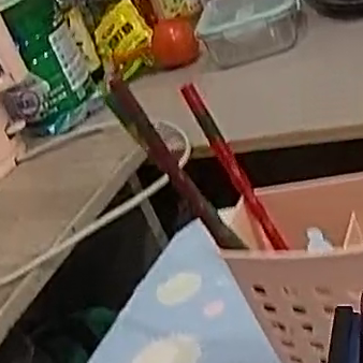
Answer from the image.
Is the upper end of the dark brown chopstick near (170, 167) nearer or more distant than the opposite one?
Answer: Nearer
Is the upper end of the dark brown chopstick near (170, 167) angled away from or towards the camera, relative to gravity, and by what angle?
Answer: 7 degrees away from the camera
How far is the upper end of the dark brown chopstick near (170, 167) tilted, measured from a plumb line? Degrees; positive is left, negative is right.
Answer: 12
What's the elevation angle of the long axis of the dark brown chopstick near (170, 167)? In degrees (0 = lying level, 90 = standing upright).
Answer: 76 degrees
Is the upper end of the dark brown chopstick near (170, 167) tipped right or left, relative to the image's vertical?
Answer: Left
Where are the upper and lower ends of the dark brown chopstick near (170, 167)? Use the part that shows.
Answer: (105, 77) and (239, 256)
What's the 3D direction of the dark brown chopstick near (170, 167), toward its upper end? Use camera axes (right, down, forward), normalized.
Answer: [-0.59, -0.76, -0.29]
